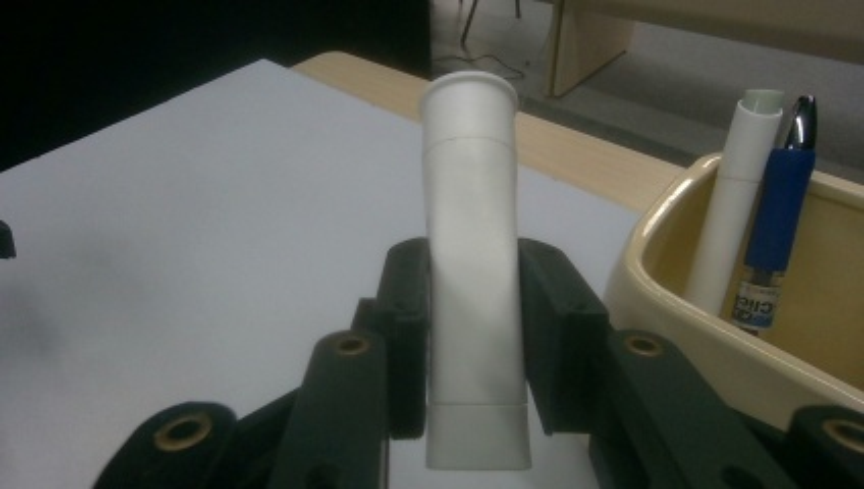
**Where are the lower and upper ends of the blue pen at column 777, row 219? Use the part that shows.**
column 747, row 331 and column 809, row 96

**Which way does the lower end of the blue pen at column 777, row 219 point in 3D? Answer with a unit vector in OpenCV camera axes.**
x=-0.06, y=0.97, z=0.24

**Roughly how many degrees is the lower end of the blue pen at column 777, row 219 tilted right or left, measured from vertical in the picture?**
left by 15 degrees

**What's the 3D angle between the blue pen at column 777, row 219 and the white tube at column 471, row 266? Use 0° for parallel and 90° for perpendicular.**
34 degrees

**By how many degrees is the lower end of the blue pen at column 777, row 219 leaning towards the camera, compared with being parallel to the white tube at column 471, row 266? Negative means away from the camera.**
-24

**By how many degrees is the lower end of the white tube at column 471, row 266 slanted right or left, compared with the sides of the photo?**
right by 2 degrees

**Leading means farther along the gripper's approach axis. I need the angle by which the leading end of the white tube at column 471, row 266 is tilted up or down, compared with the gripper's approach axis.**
up by 53 degrees

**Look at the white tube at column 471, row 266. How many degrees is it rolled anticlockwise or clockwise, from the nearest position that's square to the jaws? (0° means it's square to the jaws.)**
0 degrees

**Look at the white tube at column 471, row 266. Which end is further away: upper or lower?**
upper

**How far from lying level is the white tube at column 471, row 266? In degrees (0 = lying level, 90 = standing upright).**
25 degrees

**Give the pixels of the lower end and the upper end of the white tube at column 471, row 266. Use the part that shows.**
column 478, row 469 and column 465, row 72

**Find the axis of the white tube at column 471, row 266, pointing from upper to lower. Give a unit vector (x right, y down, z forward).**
x=0.00, y=0.94, z=-0.33

